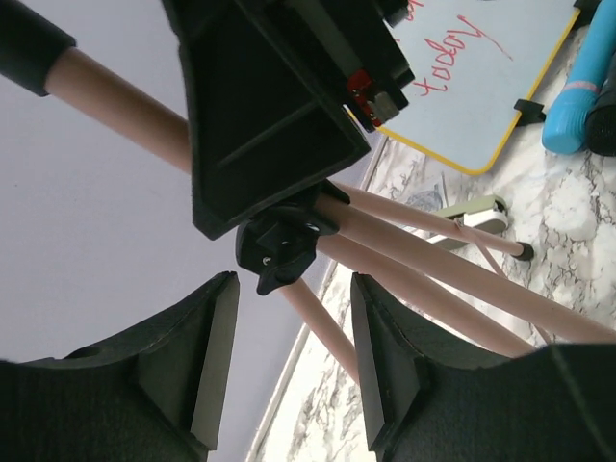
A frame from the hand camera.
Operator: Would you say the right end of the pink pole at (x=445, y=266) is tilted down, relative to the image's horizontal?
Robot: Yes.
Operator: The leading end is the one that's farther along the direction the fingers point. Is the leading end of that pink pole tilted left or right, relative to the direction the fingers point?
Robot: Left.
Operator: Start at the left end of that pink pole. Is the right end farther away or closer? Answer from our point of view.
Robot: Farther away.
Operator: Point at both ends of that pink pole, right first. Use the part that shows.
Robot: (x=613, y=346) and (x=316, y=205)
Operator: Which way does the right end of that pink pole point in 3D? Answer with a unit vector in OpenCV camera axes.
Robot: [0.90, 0.42, 0.08]
